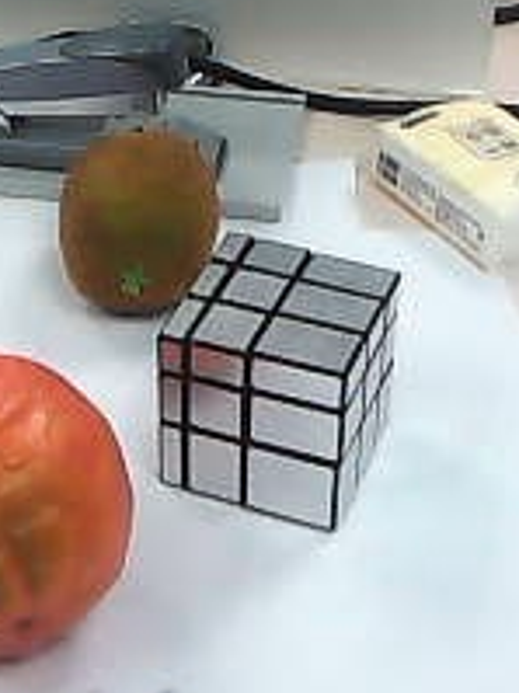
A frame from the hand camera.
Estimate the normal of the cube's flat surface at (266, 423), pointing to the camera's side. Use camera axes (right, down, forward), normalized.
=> (-0.34, 0.54, -0.76)
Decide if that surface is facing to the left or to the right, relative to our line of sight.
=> Left
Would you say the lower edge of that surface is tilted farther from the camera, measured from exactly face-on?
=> Yes
